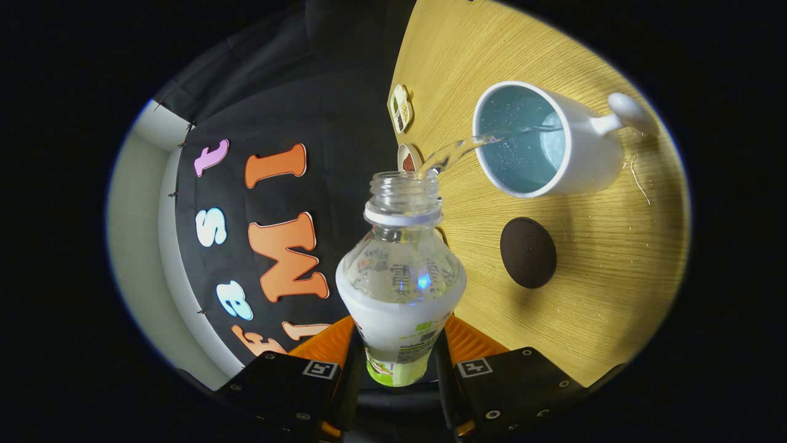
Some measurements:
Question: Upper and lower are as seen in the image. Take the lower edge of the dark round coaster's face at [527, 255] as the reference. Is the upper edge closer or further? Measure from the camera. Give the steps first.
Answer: Normal (right, down, forward): x=-0.96, y=0.15, z=-0.22
Result: closer

